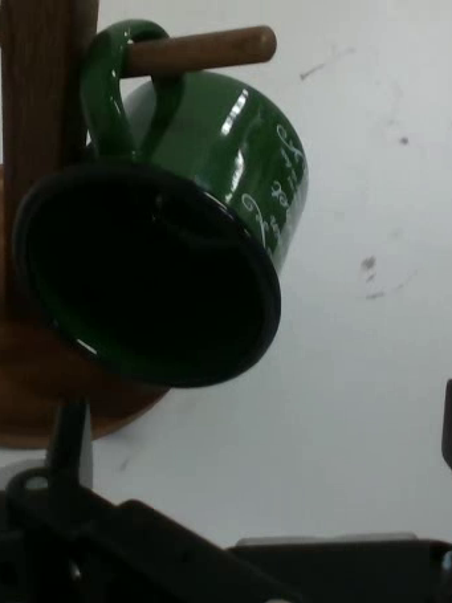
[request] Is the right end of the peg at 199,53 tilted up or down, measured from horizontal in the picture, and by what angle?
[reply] 7° up
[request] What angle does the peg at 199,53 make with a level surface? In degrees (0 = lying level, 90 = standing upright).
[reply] 33°
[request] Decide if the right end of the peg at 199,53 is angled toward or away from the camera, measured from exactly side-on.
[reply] Toward
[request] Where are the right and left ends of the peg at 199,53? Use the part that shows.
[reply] 276,43 and 124,62
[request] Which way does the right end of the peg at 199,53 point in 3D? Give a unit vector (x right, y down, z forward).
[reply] (0.89, 0.06, -0.45)
